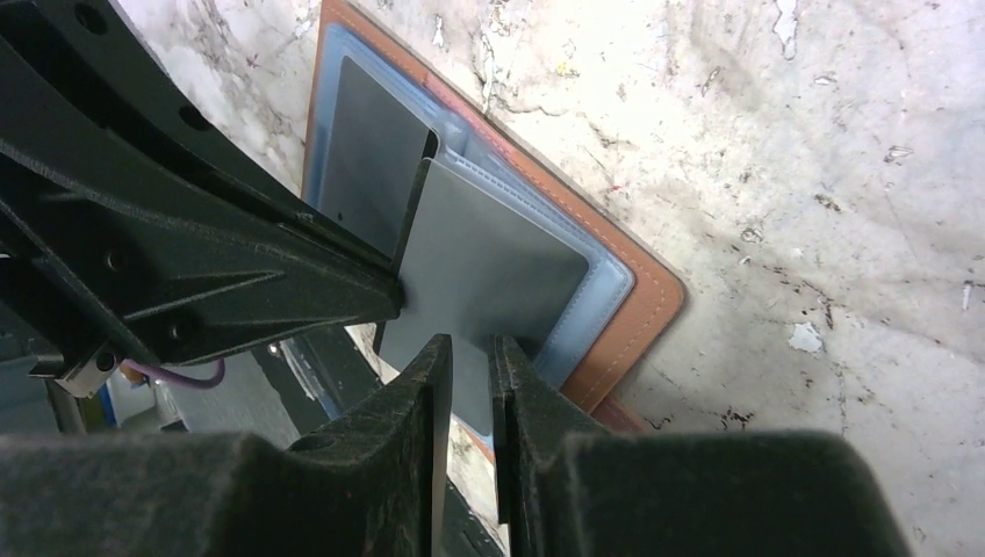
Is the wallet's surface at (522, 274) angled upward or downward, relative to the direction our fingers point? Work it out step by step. Normal (right, down, forward): (-0.55, 0.29, -0.79)
Fingers: (-0.01, -0.76, 0.64)
Result: upward
